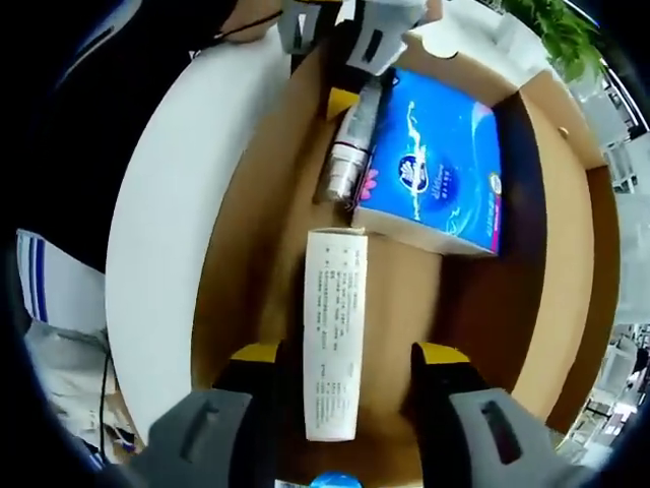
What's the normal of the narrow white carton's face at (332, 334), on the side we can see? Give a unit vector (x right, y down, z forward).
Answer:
[-0.02, -0.13, -0.99]
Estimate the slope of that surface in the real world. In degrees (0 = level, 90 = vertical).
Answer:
0 degrees
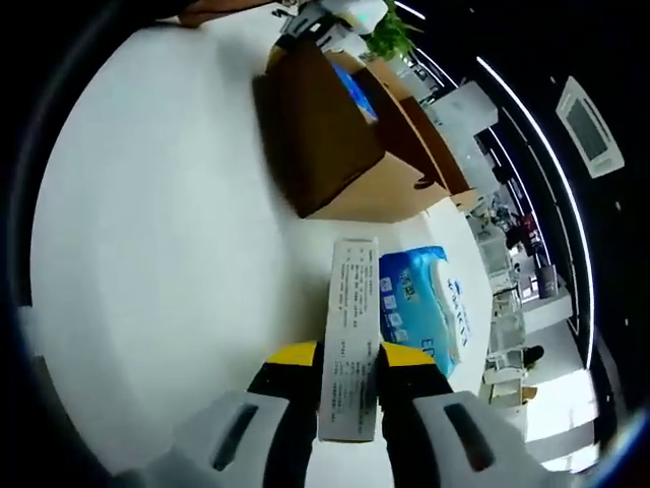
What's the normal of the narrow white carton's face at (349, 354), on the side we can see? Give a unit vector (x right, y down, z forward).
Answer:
[0.01, -0.59, -0.80]
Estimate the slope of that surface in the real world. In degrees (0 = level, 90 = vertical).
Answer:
39 degrees
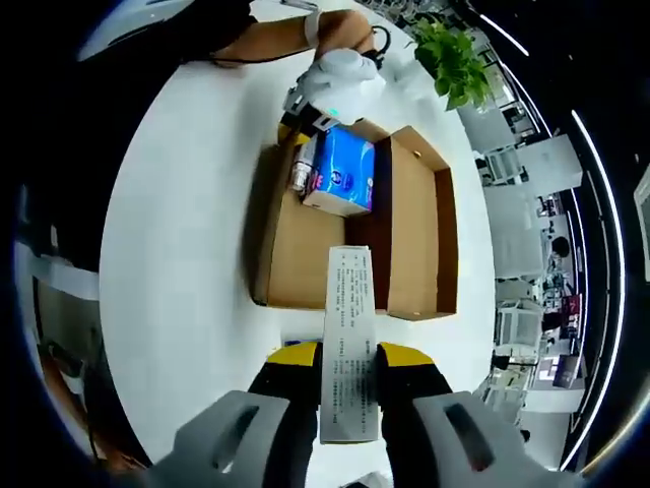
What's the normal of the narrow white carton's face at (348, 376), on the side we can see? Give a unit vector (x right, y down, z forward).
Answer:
[0.01, -0.69, -0.72]
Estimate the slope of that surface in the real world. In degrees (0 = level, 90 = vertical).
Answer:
43 degrees
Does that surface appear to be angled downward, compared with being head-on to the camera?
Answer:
no
